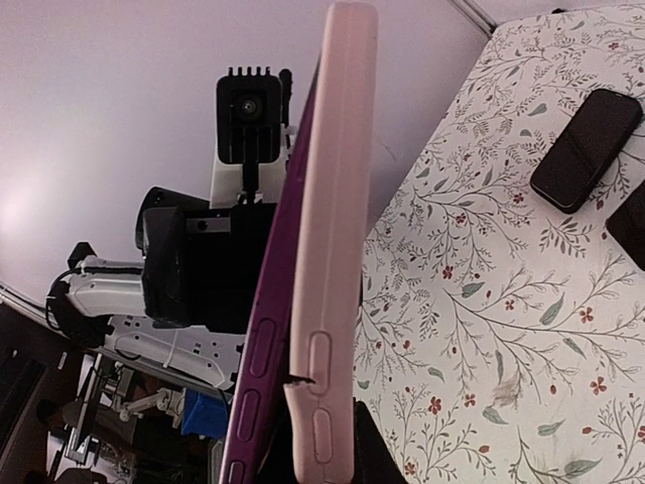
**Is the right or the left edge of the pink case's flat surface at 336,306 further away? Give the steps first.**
Normal (right, down, forward): x=0.16, y=-0.10, z=-0.98
Result: The right edge.

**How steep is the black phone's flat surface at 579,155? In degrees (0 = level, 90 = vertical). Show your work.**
Normal (right, down, forward): x=-0.82, y=-0.42, z=-0.39
Up: x=-0.83, y=-0.42, z=-0.36
Result: 2 deg.

